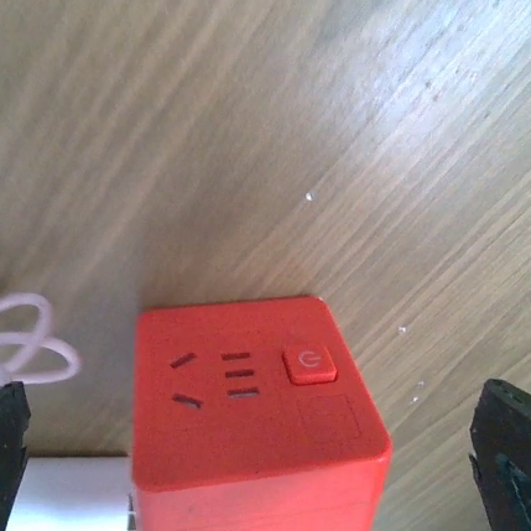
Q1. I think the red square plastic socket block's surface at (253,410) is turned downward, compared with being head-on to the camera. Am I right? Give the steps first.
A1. Normal (right, down, forward): x=0.03, y=-0.80, z=-0.60
Result: No

